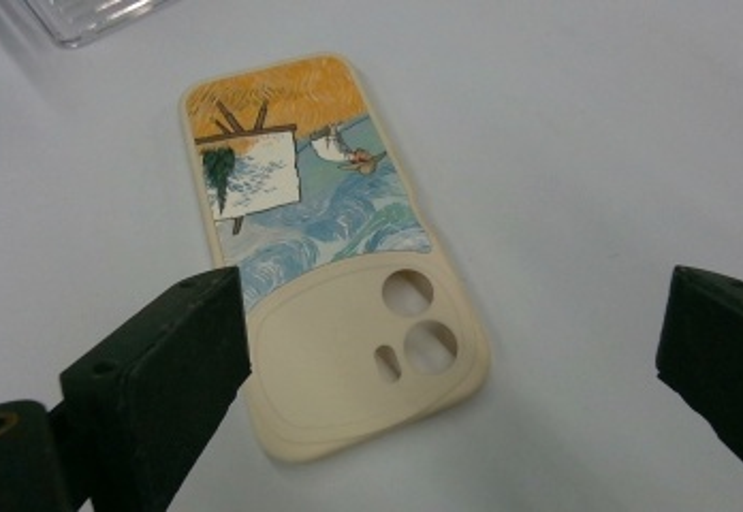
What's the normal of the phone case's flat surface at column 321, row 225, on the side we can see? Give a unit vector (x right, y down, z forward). (-0.04, -0.42, -0.90)
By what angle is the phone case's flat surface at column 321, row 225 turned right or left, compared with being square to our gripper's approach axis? 2 degrees right
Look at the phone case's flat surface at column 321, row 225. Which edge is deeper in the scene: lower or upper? upper
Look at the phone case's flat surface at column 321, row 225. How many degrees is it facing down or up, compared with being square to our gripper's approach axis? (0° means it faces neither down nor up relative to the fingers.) 43 degrees up
